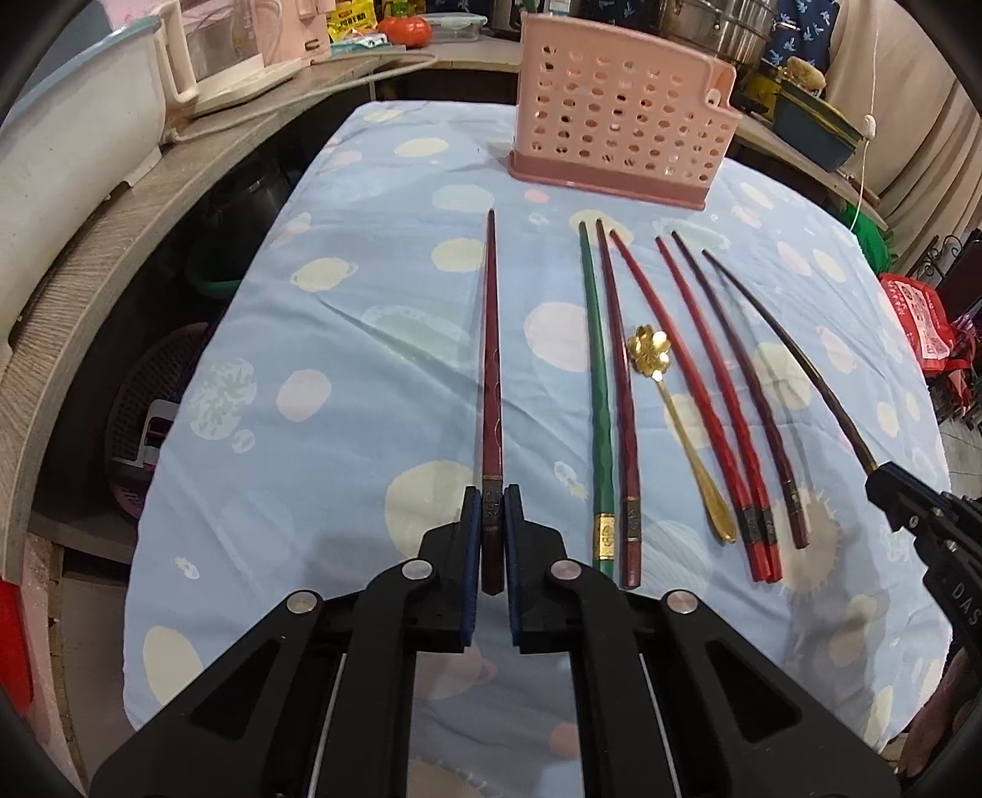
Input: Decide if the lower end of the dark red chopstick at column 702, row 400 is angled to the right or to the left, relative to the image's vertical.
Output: to the right
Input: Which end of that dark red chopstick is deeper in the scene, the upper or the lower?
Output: the upper end
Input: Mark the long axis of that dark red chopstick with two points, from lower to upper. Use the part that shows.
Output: column 762, row 581 and column 611, row 230
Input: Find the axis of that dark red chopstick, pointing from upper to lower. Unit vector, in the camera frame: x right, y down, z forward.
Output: x=0.18, y=0.87, z=-0.46
